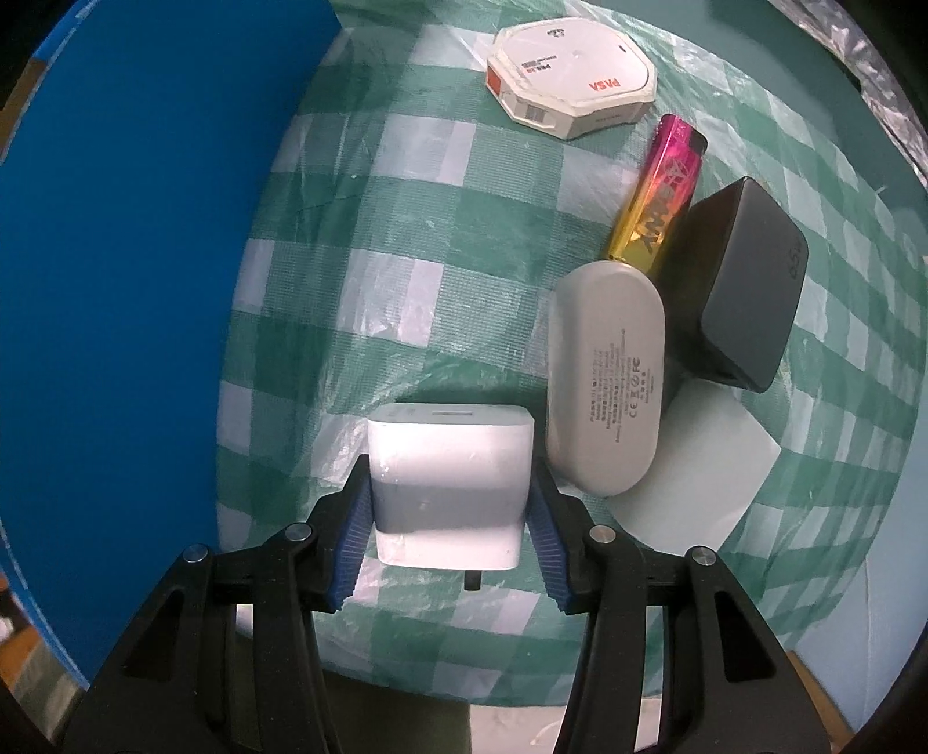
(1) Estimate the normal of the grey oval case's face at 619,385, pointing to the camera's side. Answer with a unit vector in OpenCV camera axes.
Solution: [-0.05, 0.13, -0.99]
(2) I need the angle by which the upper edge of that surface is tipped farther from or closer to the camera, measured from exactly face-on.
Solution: 10 deg closer to the camera
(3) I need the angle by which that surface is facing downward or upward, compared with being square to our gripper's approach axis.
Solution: 7 deg upward
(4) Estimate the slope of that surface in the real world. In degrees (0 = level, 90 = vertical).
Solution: 3 deg
